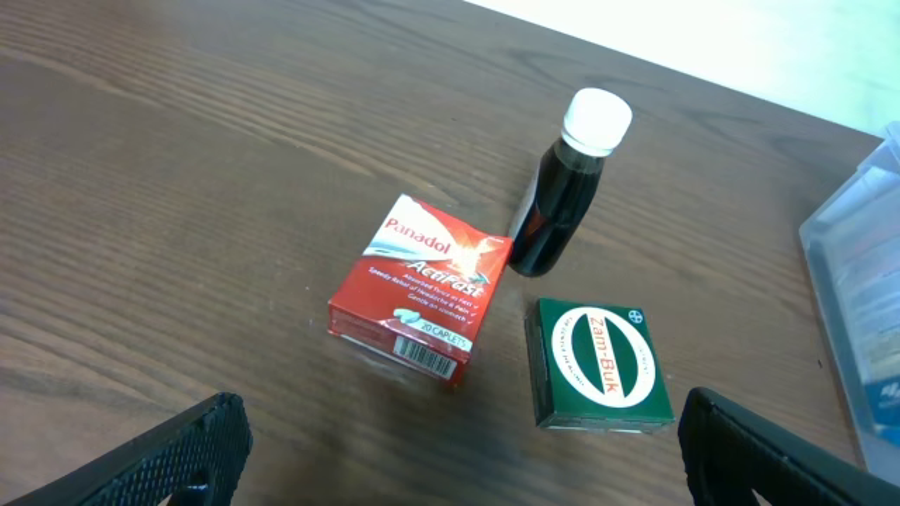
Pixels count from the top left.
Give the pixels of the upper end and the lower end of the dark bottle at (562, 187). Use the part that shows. (607, 92) and (520, 273)
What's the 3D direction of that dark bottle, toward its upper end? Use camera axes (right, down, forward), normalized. [0.24, -0.74, -0.63]
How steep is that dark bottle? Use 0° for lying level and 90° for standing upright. 80°.
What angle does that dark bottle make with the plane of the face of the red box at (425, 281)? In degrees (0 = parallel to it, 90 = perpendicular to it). 80°.
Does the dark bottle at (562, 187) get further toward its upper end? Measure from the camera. No.
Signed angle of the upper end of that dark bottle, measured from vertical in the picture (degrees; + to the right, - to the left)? 26
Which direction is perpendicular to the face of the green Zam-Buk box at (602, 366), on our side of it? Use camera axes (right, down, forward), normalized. [0.19, -0.62, -0.76]
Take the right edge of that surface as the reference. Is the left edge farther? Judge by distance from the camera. No.
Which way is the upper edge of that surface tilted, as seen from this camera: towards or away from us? Away.
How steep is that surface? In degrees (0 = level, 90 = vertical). 1°.
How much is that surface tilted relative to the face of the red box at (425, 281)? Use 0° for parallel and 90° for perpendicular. 1°.
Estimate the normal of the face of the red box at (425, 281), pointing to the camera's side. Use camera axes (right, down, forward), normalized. [0.20, -0.62, -0.76]
